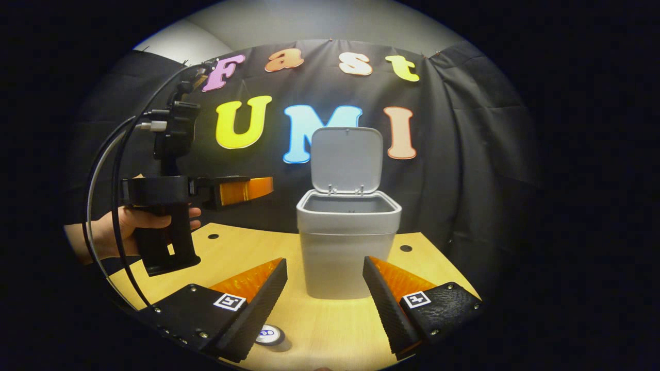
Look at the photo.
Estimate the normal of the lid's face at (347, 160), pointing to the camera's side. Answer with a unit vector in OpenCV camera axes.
[-0.01, 0.28, -0.96]
